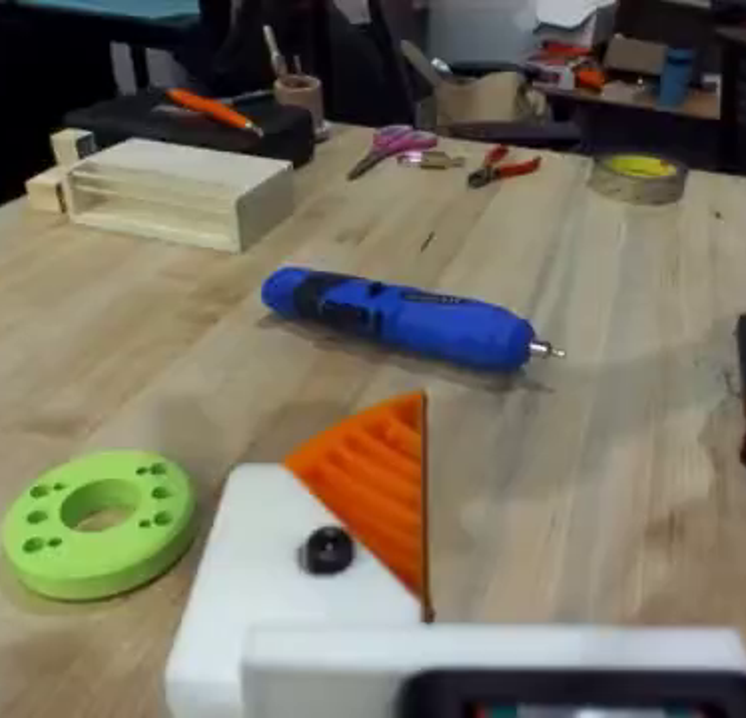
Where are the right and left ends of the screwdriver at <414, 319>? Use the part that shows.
<563, 356> and <263, 282>

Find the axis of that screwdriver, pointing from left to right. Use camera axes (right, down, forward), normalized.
x=0.89, y=0.24, z=-0.40

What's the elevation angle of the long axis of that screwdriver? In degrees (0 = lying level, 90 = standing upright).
1°

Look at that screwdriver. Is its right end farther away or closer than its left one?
closer

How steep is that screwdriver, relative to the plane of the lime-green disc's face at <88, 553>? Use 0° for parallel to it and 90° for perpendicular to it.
1°

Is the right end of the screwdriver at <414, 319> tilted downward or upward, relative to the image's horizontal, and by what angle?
14° down

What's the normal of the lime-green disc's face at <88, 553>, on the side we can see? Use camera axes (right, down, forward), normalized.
x=0.01, y=-0.84, z=-0.55

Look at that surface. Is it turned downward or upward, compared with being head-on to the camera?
up

